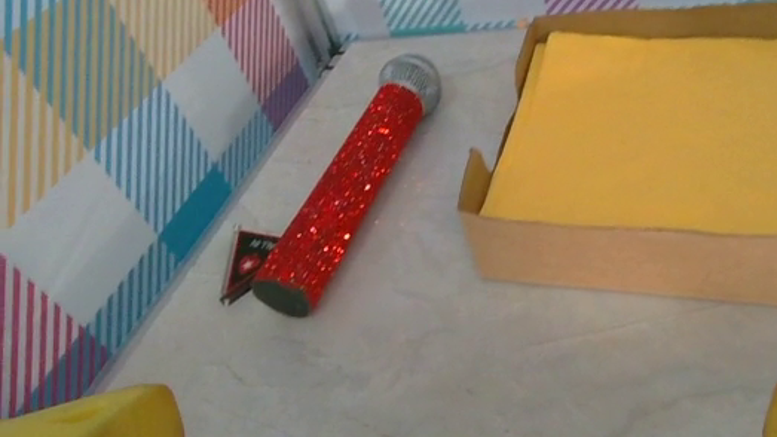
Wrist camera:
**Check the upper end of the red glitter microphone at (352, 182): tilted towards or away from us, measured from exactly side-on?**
Away

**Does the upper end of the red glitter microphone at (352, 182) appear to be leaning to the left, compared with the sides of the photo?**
No

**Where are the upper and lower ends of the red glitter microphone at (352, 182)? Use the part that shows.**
(430, 60) and (272, 309)

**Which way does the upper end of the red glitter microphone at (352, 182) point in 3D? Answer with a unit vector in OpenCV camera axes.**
x=0.40, y=-0.74, z=0.54

